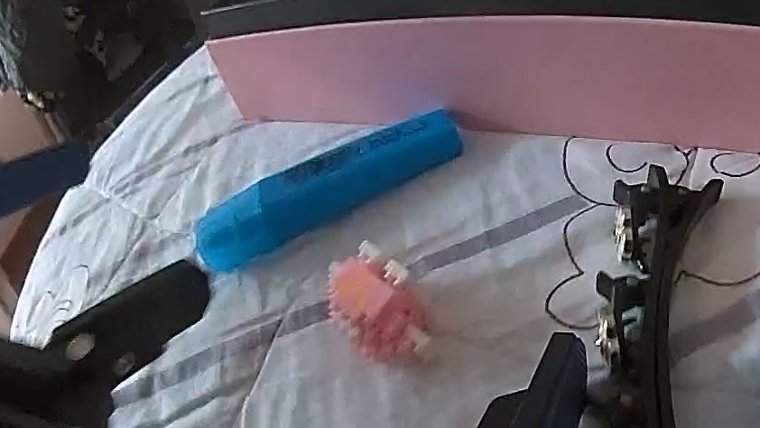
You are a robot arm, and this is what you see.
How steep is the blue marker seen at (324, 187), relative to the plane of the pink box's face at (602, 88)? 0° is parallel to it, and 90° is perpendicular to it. 46 degrees
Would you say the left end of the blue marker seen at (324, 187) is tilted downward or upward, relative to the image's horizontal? Downward
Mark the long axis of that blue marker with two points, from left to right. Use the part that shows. (198, 254) and (456, 128)
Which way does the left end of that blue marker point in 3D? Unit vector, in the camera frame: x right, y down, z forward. [-0.91, 0.41, 0.01]
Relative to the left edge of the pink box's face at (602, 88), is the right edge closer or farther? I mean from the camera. Closer
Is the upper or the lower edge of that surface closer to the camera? The upper edge
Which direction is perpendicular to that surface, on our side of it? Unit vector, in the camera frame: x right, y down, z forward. [-0.47, 0.71, -0.52]
